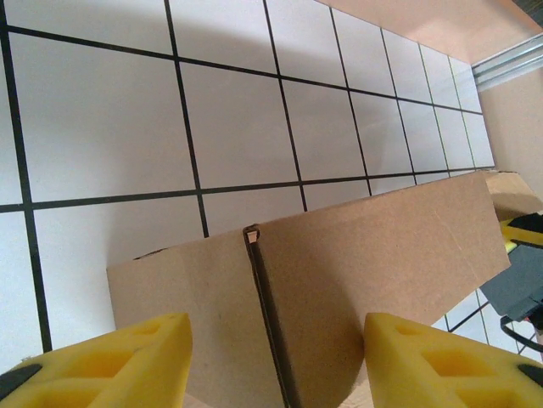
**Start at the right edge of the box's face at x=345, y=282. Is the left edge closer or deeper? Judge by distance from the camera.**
Closer

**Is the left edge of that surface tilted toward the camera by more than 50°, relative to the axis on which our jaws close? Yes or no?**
No

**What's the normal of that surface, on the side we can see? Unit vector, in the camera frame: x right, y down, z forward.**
(0.63, -0.23, -0.74)

